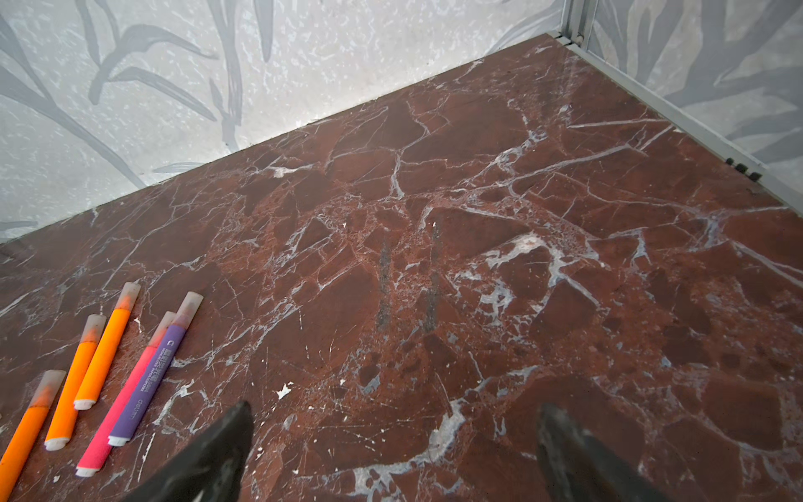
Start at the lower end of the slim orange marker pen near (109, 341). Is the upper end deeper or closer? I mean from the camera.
deeper
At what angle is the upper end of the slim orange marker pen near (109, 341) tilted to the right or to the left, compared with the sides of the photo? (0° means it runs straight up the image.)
23 deg right
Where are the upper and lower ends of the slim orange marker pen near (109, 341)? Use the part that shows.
(134, 283) and (81, 410)
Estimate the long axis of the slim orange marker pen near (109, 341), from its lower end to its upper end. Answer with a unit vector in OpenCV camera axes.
x=-0.21, y=-0.76, z=0.62
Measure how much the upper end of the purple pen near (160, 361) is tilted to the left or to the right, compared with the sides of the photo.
28 deg right
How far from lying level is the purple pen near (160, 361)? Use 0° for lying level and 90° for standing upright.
0 deg
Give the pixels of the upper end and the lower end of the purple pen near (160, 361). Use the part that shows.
(196, 293) and (115, 446)
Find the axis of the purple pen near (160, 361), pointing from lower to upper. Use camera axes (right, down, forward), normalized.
x=0.11, y=-0.82, z=0.56
